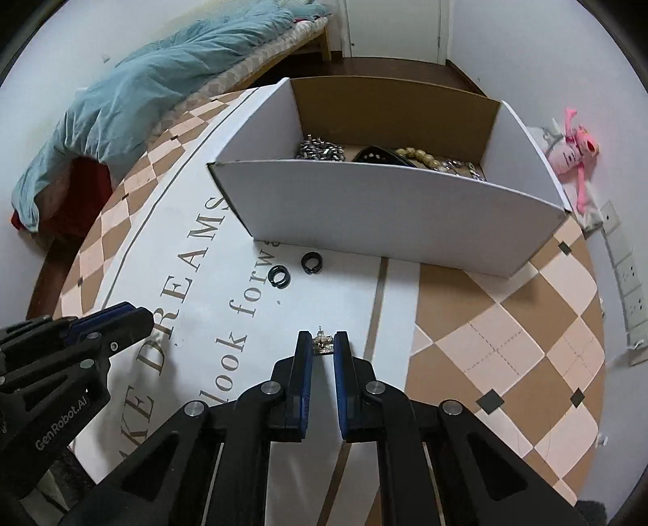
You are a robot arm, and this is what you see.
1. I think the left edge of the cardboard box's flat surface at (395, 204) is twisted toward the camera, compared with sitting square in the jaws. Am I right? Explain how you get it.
Normal (right, down, forward): (-0.21, 0.88, -0.43)
Line between the fingertips: (1.00, 0.00, 0.01)
Result: no
